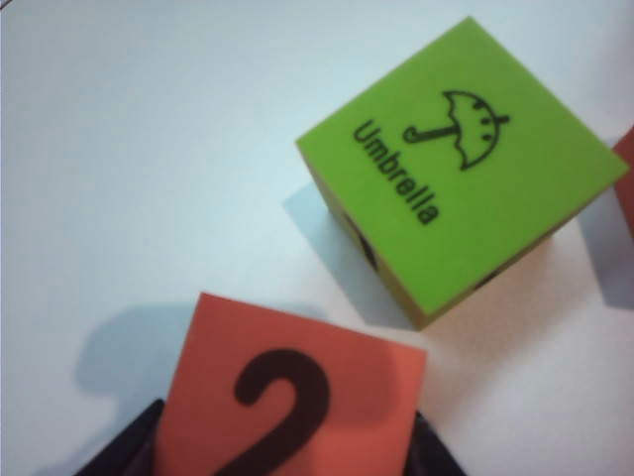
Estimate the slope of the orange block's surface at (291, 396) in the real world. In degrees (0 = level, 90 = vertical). 3°
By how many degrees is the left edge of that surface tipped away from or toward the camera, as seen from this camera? Away by 11°
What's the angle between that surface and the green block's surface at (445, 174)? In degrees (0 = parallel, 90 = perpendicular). 3°
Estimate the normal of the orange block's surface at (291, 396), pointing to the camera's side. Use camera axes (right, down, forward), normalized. x=-0.13, y=-0.25, z=-0.96
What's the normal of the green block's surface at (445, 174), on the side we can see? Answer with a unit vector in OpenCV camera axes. x=-0.18, y=-0.25, z=-0.95
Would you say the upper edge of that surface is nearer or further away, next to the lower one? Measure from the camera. Further away
